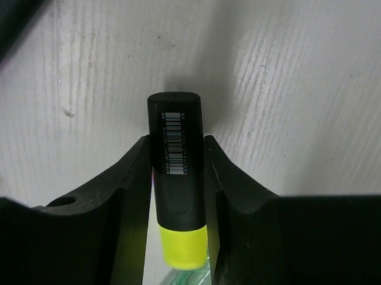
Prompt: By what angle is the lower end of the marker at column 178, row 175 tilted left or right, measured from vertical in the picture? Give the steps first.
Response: Ends: lower column 183, row 270; upper column 174, row 92
Result: Right by 3°

